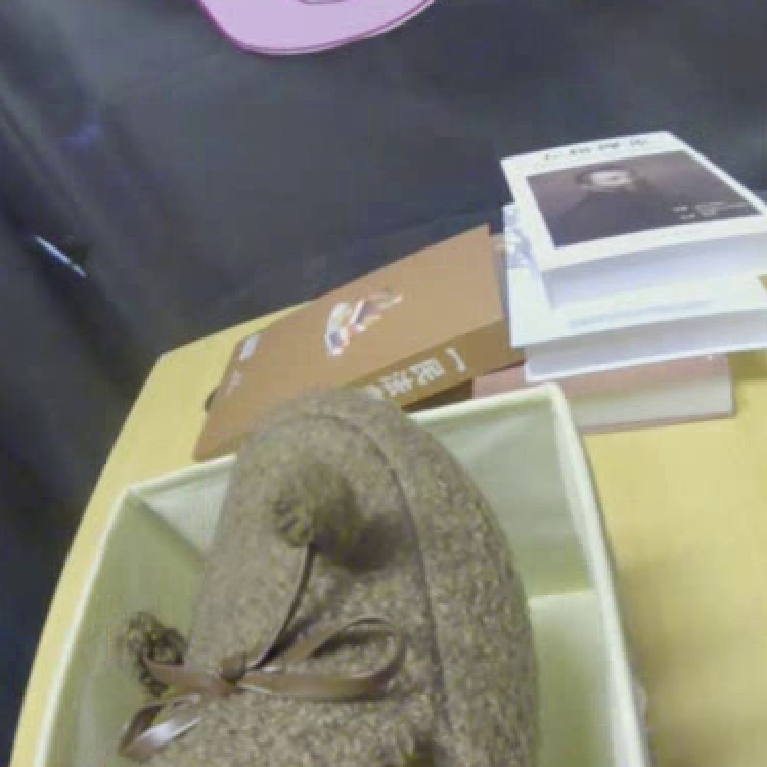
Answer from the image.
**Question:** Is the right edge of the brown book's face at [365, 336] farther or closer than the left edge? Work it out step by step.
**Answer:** Normal (right, down, forward): [-0.53, -0.68, -0.51]
Result: Closer

